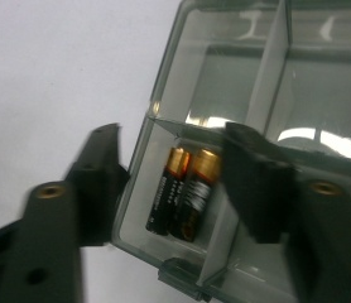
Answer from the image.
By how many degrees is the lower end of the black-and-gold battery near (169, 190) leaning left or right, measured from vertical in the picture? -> 18° left
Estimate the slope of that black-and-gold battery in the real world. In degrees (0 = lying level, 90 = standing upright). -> 0°
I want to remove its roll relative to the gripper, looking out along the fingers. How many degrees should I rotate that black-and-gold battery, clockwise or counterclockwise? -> turn it 19° counterclockwise
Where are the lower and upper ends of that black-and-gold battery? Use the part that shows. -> (155, 233) and (183, 148)
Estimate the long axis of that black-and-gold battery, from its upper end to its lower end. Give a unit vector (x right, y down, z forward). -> [-0.31, 0.95, -0.06]
